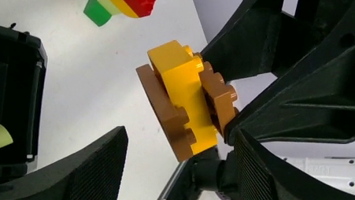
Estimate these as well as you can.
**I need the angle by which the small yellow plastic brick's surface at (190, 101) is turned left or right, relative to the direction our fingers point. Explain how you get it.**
Normal (right, down, forward): (0.22, 0.38, -0.90)
Fingers: (0.04, -0.78, 0.62)
Result: 18 degrees right

